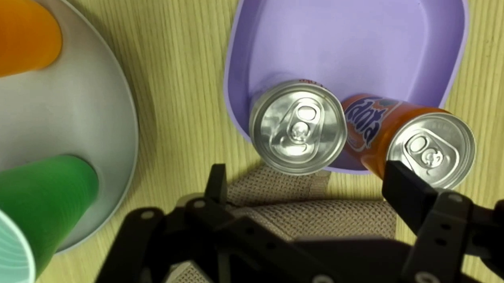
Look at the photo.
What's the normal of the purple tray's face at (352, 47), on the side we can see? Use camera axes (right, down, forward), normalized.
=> x=0.06, y=0.23, z=-0.97
